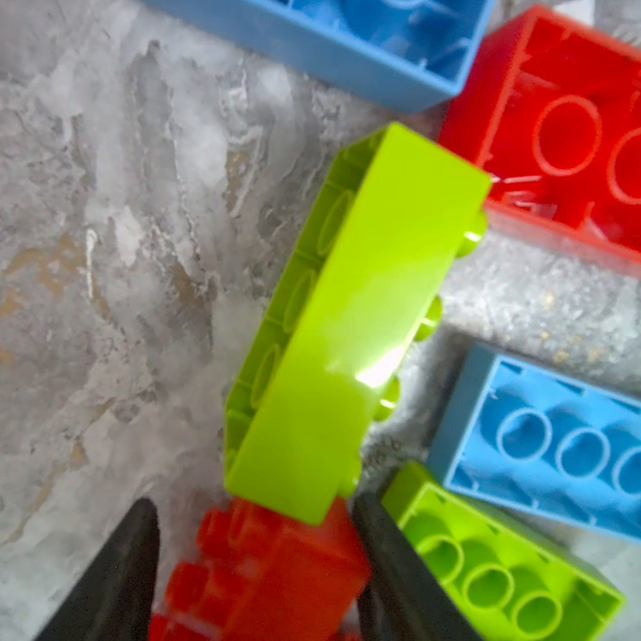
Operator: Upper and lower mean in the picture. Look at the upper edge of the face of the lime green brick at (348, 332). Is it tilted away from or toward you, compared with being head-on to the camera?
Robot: Toward.
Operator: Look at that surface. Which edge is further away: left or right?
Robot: Right.
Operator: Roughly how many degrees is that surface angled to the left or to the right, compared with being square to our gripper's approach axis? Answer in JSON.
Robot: {"direction": "right", "degrees": 1}
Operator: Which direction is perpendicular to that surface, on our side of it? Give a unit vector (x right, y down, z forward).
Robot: (0.19, 0.24, -0.95)
